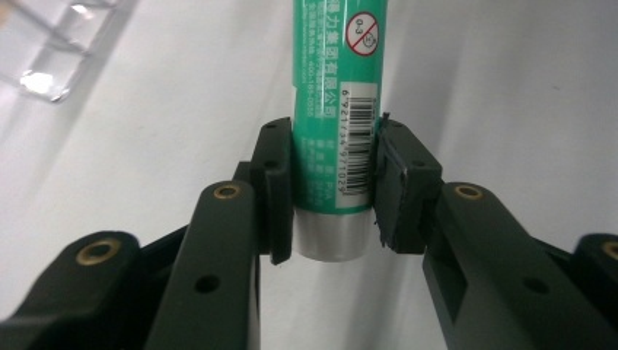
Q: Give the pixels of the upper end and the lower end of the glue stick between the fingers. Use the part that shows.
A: [339, 0] and [329, 260]
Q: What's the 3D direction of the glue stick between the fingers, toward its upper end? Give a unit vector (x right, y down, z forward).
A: (0.02, -0.98, -0.21)
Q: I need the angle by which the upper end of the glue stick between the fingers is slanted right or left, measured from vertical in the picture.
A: 2° right
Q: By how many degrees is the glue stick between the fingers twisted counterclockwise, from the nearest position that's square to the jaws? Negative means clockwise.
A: -1
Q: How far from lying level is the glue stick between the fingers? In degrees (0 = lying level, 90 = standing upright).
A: 30°
